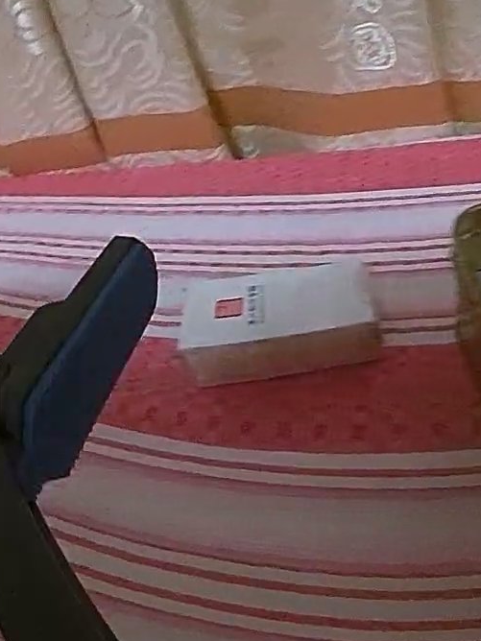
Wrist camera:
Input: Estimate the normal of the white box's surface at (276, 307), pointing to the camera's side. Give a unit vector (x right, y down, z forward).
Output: (-0.24, -0.70, -0.67)
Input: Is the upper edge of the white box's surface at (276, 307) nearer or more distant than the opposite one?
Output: More distant
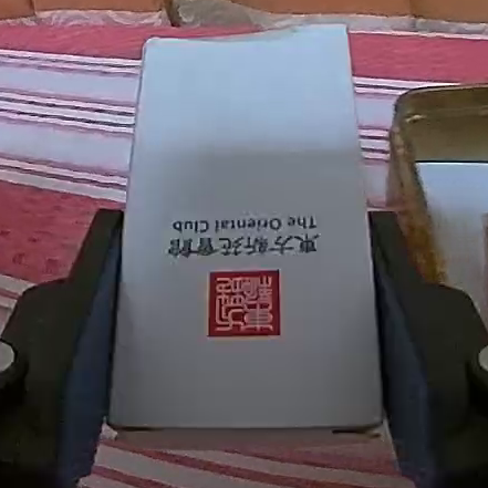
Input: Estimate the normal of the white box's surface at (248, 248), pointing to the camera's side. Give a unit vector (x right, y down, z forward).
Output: (-0.08, -0.39, -0.92)
